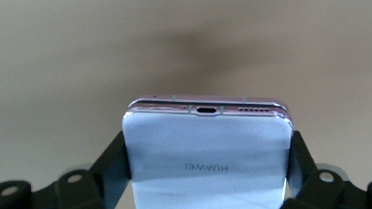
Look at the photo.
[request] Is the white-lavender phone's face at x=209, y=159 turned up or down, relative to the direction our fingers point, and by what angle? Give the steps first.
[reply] Normal (right, down, forward): [-0.15, 0.55, -0.82]
Fingers: [0.14, -0.33, 0.94]
Result: down by 14 degrees
